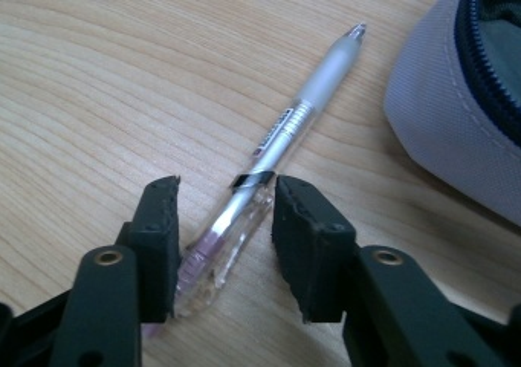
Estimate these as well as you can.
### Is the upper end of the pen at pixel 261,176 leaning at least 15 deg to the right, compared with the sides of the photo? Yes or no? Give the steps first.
Ends: upper 359,22; lower 173,313
Result: yes

